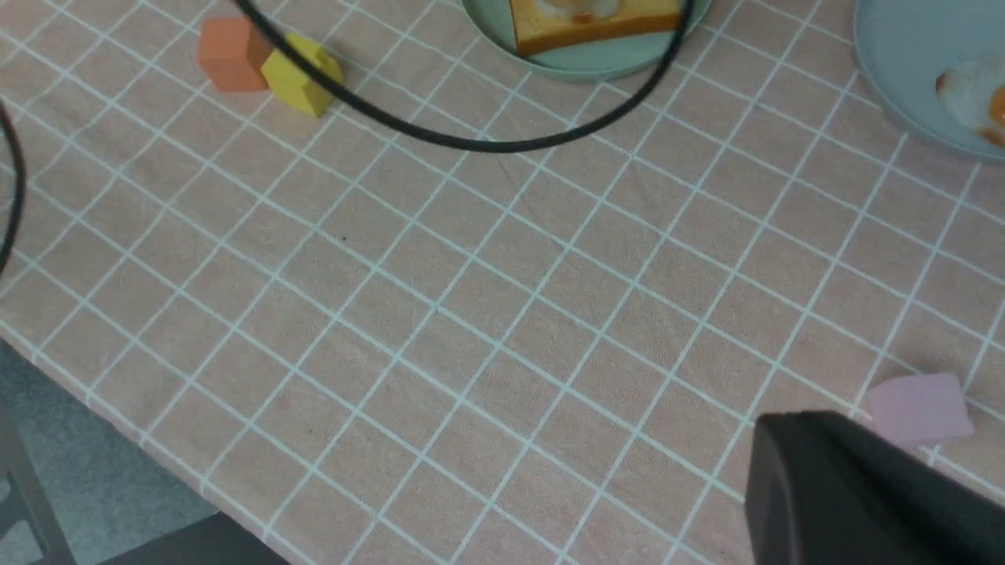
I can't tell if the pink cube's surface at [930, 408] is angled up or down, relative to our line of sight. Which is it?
Up.
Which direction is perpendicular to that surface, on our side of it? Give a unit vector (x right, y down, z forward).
x=-0.07, y=-0.38, z=-0.92
